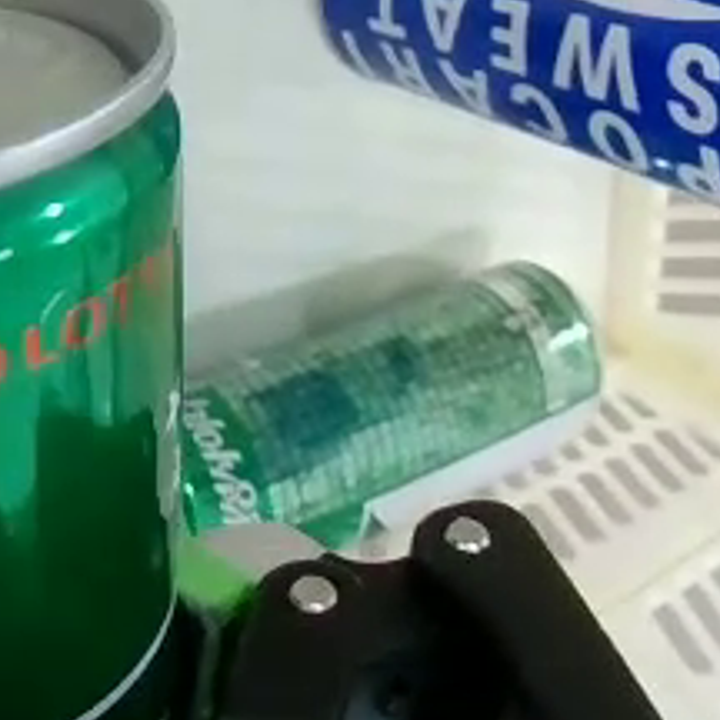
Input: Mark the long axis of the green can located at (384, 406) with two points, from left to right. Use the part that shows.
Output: (179, 491) and (585, 312)
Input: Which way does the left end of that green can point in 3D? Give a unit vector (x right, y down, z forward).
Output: (-0.79, 0.31, -0.53)
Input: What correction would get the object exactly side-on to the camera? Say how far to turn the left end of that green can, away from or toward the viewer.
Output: Turn it 33° away from the viewer.
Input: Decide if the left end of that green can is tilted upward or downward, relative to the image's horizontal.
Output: Downward.
